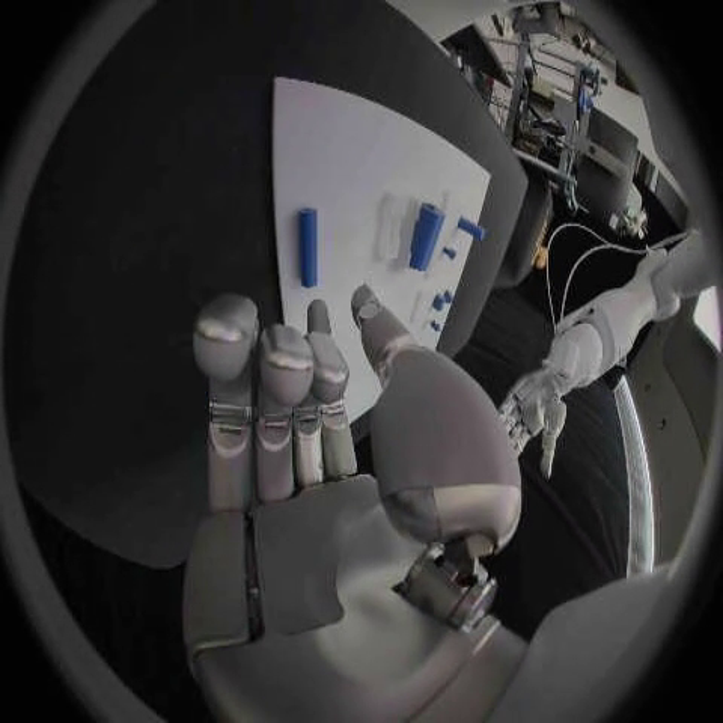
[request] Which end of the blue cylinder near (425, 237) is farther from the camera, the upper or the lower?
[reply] The lower end.
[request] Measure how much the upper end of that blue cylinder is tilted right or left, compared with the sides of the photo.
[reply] 15° right.
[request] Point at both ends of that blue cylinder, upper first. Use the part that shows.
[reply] (433, 205) and (416, 269)
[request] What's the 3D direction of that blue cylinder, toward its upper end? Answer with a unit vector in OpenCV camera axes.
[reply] [0.15, -0.64, -0.75]
